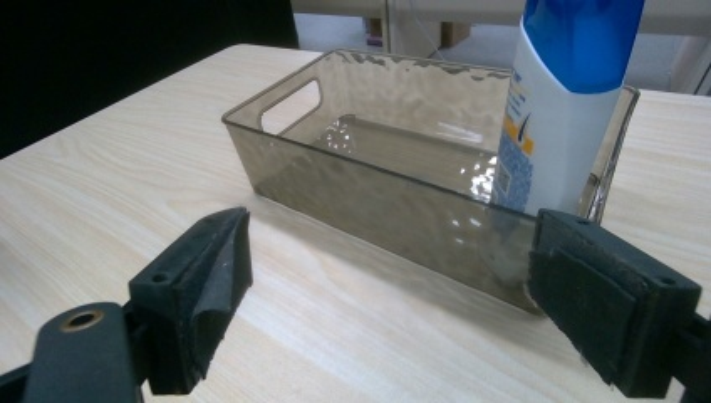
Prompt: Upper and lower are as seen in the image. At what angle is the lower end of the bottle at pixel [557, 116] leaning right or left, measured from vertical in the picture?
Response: left by 16 degrees

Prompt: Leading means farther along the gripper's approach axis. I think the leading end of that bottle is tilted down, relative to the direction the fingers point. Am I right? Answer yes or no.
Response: yes

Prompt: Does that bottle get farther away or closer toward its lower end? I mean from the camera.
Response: farther away

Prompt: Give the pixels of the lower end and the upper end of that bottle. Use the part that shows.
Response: [529, 214] and [589, 1]

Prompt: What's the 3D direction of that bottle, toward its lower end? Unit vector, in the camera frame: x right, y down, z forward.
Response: [0.08, 0.79, 0.61]

